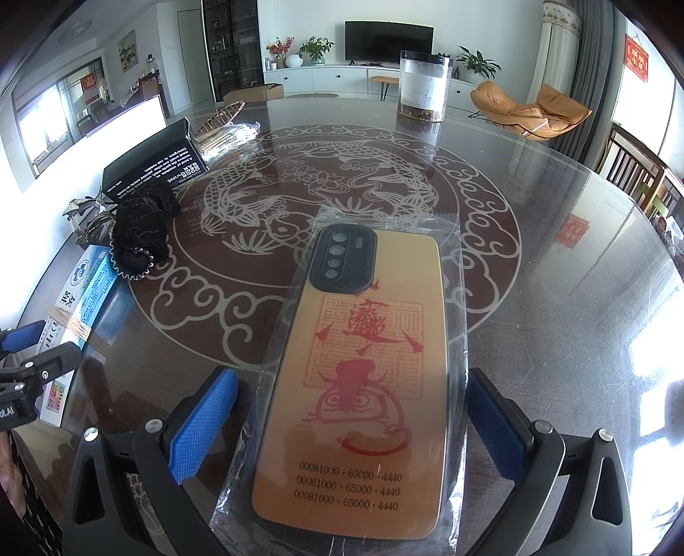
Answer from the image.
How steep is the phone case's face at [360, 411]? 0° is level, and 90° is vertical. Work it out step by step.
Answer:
Normal (right, down, forward): x=-0.02, y=-0.69, z=-0.72
Up: x=-0.02, y=-0.63, z=-0.78
Result: 5°
